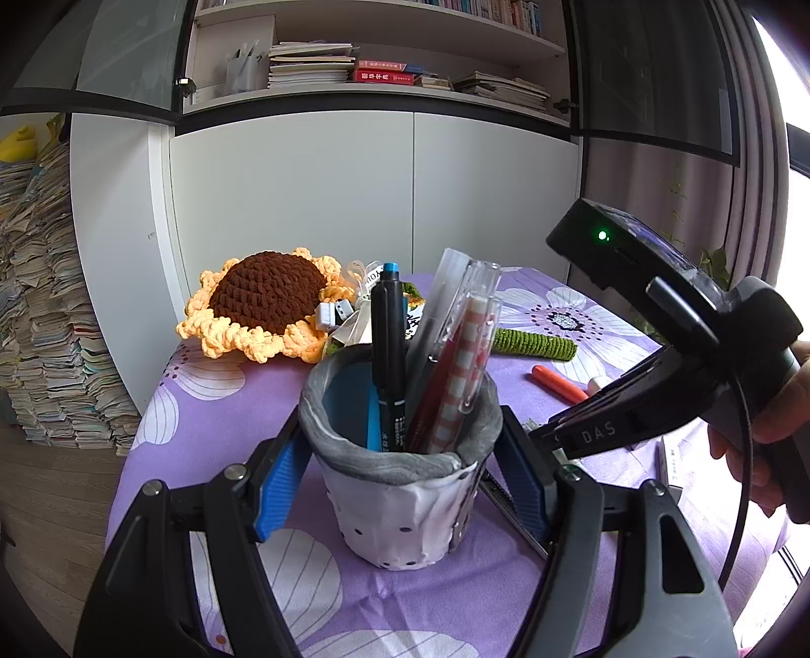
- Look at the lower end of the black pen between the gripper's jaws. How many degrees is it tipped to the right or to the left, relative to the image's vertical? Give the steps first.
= Ends: lower column 392, row 451; upper column 387, row 262
Result: 1 degree to the right
